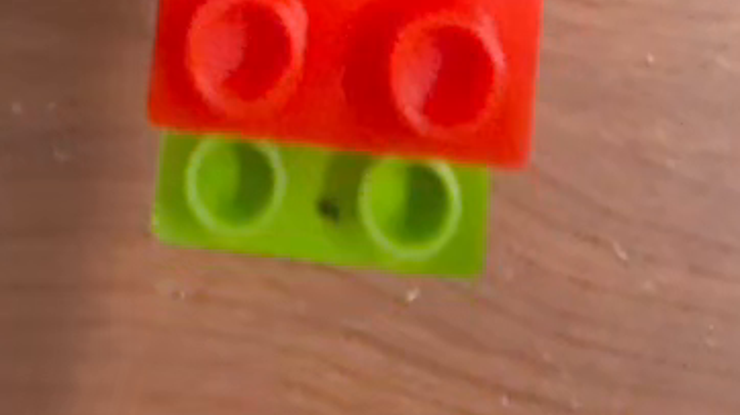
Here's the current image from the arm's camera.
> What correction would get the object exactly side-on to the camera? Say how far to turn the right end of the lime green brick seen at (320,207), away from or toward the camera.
turn it toward the camera by 3°
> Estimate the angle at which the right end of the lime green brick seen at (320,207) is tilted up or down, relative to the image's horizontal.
down by 8°
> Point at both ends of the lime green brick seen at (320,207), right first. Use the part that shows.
(488,231) and (155,184)
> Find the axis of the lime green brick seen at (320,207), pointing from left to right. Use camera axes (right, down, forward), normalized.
(0.99, 0.11, 0.09)
